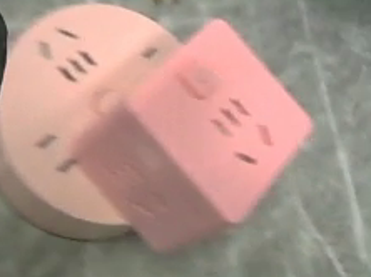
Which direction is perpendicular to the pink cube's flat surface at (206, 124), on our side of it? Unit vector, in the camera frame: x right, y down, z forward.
[0.45, -0.30, -0.84]
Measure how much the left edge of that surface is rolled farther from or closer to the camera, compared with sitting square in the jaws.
29° closer
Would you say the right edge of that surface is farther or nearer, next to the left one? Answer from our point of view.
farther
